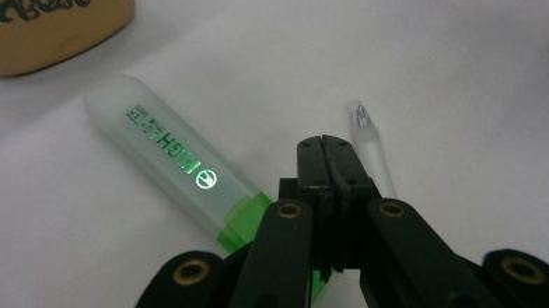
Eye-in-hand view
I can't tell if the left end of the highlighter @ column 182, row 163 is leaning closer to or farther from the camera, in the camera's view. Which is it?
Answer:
Farther from the camera.
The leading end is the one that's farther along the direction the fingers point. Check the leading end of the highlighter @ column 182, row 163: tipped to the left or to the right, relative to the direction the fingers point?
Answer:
To the left.
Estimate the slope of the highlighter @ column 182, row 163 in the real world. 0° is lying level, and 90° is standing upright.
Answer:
0°.
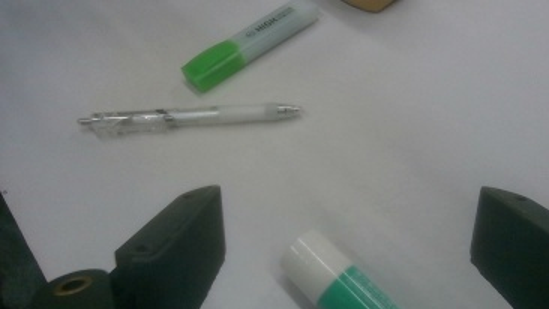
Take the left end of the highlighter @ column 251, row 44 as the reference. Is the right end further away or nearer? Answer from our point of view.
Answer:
Further away.
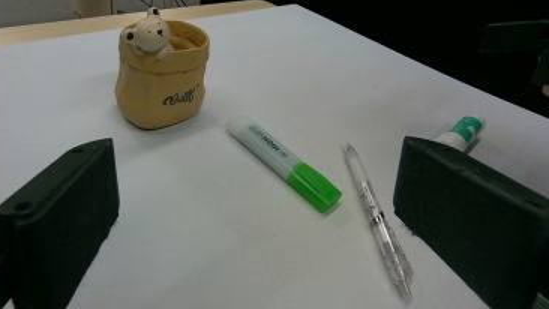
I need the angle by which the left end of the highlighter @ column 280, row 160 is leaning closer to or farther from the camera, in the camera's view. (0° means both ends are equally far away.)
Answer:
Farther from the camera by 22°.
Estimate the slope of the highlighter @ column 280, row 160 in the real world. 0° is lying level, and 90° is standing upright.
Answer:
0°.
